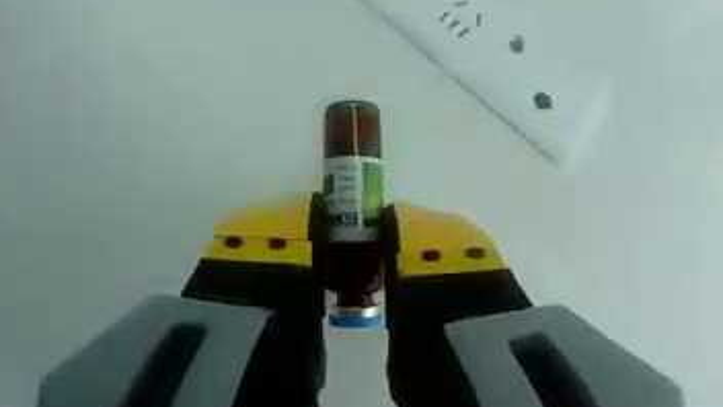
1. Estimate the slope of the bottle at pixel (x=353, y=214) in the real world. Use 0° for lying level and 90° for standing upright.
8°
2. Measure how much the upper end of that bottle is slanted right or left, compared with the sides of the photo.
0°
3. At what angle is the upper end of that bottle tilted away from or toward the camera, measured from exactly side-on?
away by 3°
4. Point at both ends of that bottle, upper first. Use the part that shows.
(x=352, y=101) and (x=354, y=326)
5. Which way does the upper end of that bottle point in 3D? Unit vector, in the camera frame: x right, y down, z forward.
x=-0.01, y=-1.00, z=0.07
